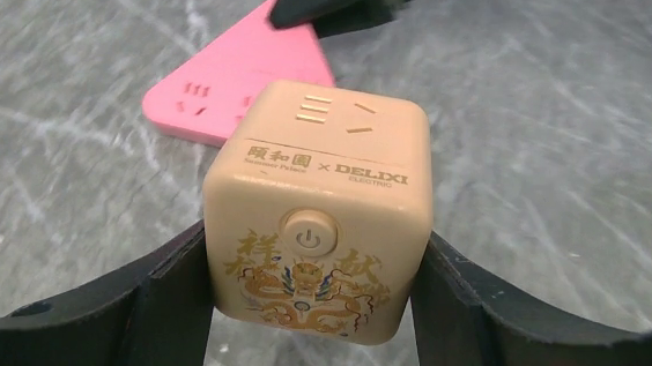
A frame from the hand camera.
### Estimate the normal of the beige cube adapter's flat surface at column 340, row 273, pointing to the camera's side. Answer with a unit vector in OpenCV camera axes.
(-0.12, 0.55, -0.83)

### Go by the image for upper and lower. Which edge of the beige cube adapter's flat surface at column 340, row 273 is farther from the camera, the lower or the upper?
The lower edge.

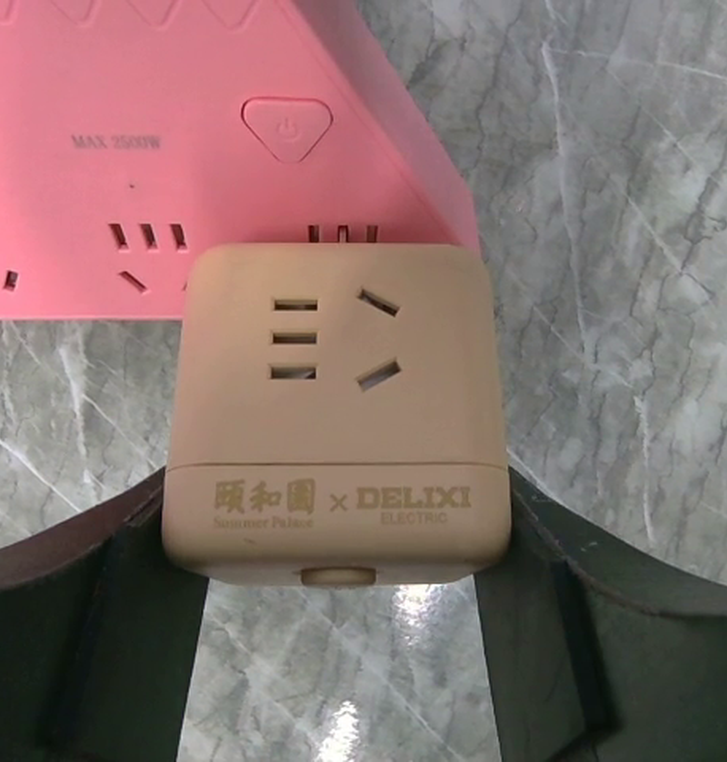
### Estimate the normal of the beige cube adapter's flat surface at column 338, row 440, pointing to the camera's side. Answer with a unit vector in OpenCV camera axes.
(0.03, -0.32, -0.95)

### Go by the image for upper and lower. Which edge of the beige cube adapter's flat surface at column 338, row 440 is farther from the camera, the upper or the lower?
The upper edge.

